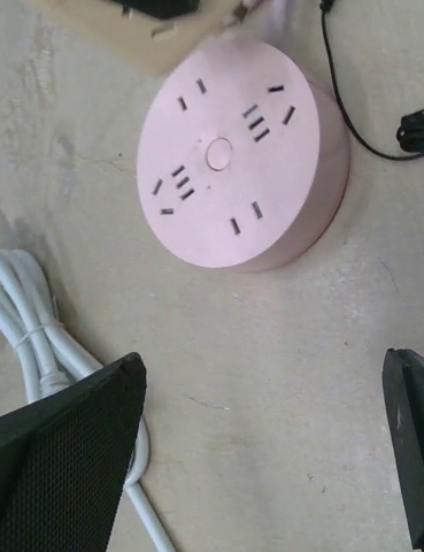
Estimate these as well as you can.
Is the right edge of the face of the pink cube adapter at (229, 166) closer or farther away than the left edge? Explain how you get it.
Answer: Normal (right, down, forward): (-0.63, -0.03, -0.78)
Result: closer
